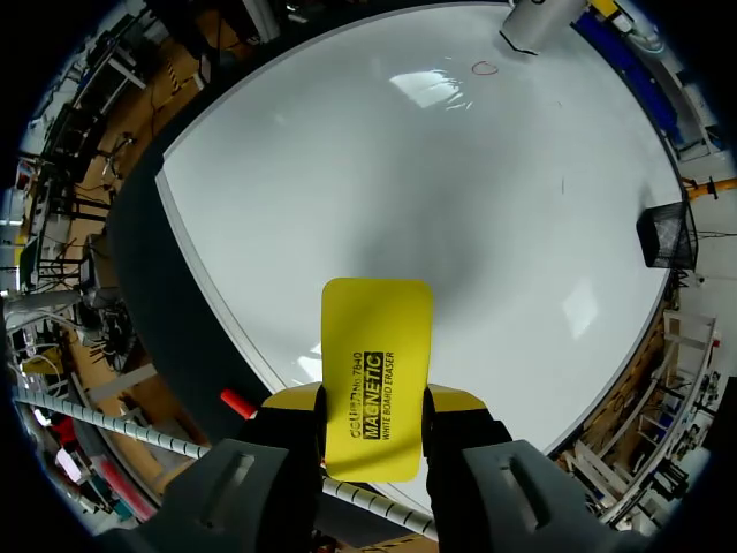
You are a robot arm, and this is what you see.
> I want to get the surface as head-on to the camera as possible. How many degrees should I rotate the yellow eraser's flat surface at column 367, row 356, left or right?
0 deg
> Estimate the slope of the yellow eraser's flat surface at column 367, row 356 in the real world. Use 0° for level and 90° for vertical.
15 deg
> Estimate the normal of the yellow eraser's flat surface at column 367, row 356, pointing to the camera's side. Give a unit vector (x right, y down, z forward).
[0.00, -0.23, -0.97]
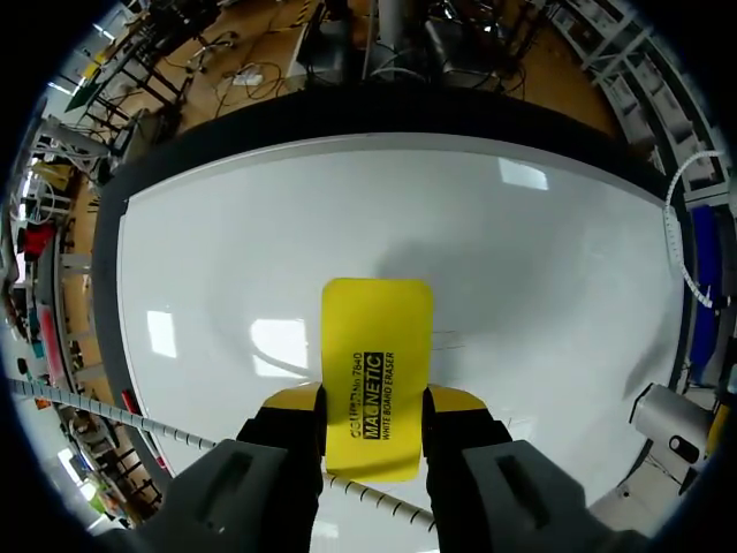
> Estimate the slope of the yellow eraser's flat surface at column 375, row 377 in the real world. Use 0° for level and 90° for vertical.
5 deg
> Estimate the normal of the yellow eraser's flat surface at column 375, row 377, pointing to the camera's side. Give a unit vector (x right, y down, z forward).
[-0.03, -0.09, -1.00]
